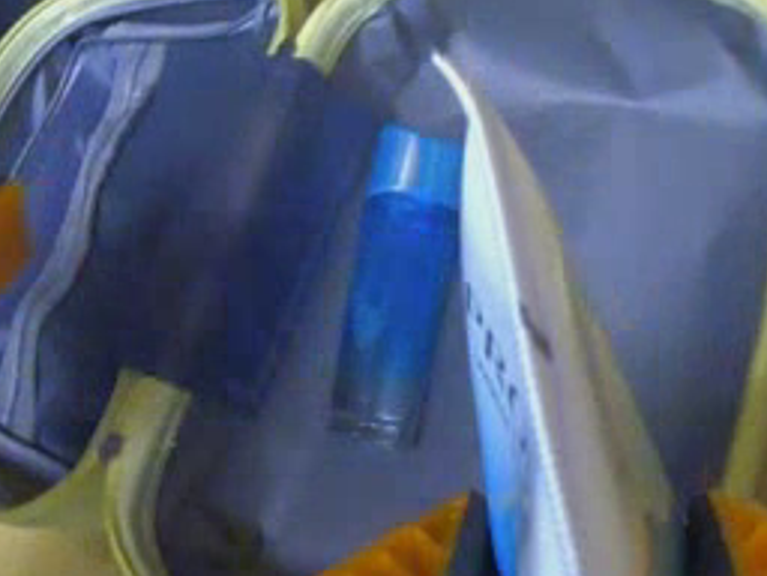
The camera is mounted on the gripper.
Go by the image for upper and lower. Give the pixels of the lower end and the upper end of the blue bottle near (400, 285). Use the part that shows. (378, 442) and (425, 128)
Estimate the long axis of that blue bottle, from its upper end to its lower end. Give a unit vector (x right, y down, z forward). (-0.14, 0.96, -0.26)
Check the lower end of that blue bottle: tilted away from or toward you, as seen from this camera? toward me
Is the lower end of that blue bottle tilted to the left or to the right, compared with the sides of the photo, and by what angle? to the left by 9°
